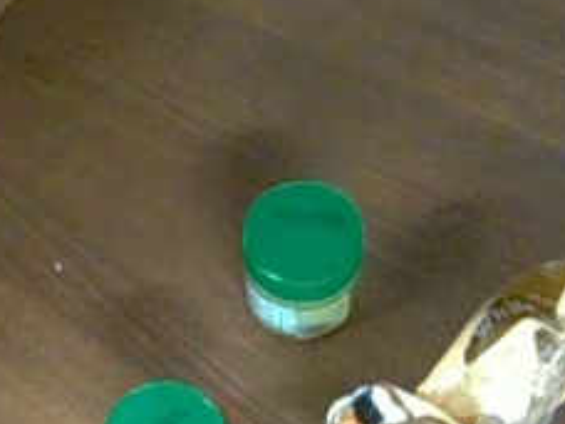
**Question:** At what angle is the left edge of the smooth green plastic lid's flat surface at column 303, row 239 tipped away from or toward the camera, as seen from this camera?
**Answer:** Toward the camera by 2 degrees.

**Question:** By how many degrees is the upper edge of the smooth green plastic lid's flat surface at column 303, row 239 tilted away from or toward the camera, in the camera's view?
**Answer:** Away from the camera by 28 degrees.

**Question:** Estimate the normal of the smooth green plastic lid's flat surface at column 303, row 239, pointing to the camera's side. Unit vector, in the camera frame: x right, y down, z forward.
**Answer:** (0.01, -0.49, -0.87)

